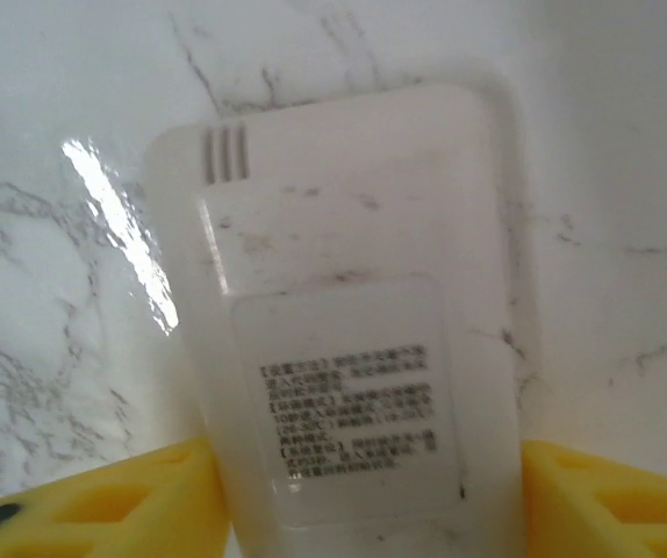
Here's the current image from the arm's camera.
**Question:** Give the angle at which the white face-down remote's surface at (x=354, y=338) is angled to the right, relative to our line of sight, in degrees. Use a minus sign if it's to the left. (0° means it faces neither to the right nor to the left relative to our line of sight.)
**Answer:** 0

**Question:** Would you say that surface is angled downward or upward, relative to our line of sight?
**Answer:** Down.

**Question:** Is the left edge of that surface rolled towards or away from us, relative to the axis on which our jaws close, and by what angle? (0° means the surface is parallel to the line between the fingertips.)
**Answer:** 2 degrees towards.

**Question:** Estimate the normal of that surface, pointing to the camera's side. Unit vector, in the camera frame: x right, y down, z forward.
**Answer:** [-0.05, 0.23, -0.97]

